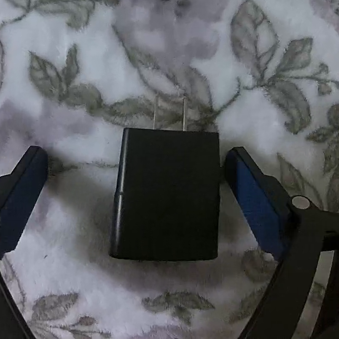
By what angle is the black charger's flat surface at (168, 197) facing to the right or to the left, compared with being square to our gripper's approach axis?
to the left by 1 degree
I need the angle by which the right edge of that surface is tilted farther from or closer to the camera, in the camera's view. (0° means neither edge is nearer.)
farther from the camera by 7 degrees
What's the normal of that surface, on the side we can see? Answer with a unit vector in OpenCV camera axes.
(0.13, -0.04, -0.99)
